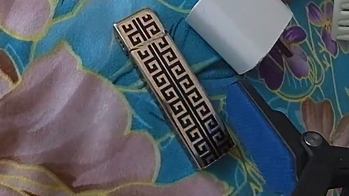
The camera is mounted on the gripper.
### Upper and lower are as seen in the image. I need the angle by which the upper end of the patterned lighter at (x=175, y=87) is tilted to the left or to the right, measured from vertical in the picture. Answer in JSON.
{"direction": "left", "degrees": 29}

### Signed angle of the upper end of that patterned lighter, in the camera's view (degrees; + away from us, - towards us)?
0

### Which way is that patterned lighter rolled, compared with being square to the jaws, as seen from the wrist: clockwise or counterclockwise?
CCW.

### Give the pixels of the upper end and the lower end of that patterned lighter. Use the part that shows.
(x=133, y=13) and (x=217, y=161)

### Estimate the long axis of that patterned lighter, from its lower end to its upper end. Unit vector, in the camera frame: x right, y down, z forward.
[-0.49, -0.87, -0.03]

